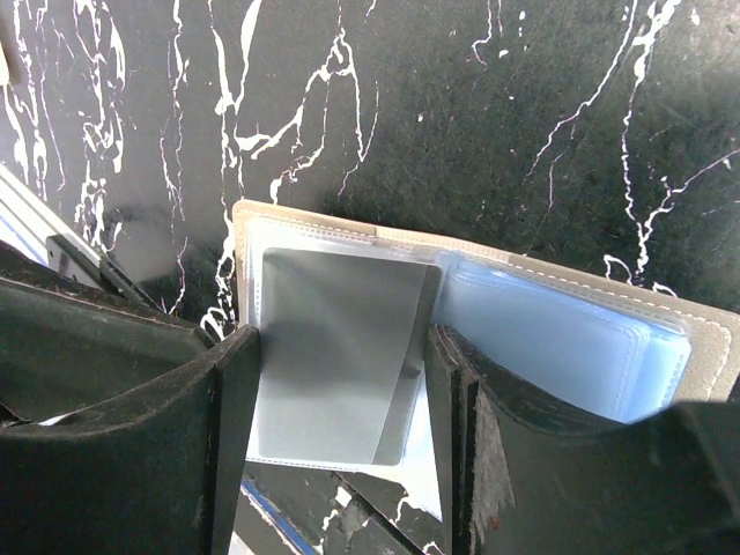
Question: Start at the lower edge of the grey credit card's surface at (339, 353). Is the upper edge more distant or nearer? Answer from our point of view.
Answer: nearer

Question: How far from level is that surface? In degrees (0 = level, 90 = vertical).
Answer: 35°

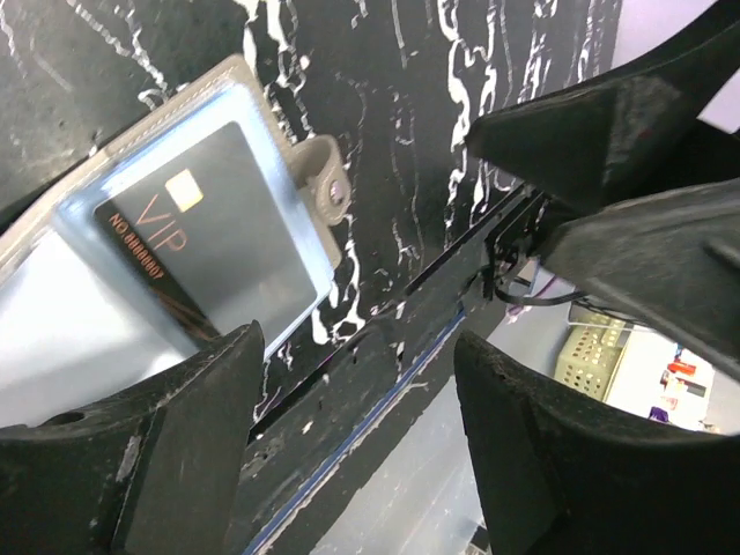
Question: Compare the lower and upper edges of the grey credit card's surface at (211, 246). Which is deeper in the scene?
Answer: lower

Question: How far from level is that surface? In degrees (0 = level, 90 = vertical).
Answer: 1°

